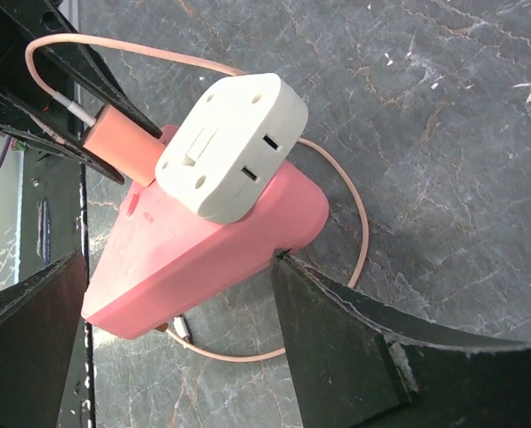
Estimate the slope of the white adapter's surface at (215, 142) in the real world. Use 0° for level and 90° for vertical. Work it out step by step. Normal (right, down, forward): x=-0.65, y=-0.46, z=-0.61
Up: x=-0.46, y=-0.26, z=-0.85
Result: 20°
